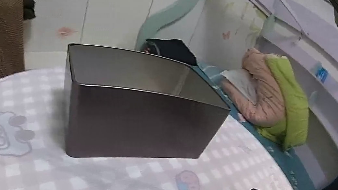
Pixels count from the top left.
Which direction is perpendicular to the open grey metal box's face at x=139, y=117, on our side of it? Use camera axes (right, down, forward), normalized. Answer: [0.39, 0.54, -0.75]
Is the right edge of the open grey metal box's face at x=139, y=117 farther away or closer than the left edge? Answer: farther away
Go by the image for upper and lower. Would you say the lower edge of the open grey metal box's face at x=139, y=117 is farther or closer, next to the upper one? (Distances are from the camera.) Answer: farther
